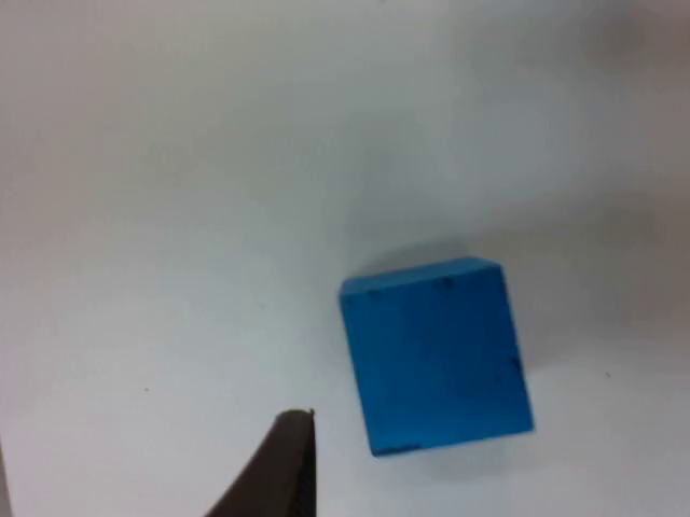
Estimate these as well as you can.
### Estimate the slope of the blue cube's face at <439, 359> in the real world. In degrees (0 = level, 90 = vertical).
2 degrees

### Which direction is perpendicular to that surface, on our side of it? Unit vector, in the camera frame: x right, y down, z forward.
x=-0.03, y=0.02, z=-1.00

